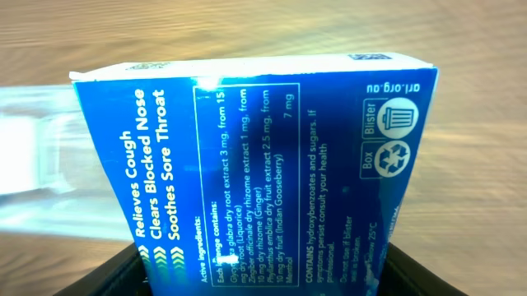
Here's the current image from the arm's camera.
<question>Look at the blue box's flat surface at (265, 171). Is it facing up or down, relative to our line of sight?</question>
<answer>down</answer>
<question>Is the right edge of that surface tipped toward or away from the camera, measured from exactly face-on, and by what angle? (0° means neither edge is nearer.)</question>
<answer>2 deg toward</answer>
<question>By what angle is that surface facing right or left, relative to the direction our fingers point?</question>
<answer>2 deg left</answer>
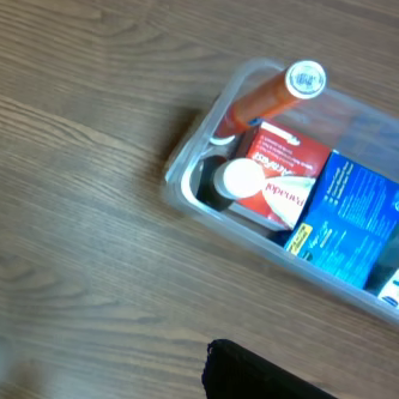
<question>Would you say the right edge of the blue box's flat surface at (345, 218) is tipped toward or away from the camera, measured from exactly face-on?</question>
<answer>away</answer>
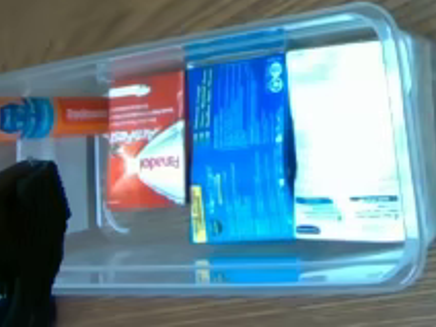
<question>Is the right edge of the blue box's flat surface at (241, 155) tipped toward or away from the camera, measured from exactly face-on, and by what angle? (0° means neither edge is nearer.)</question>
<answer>41 deg toward</answer>
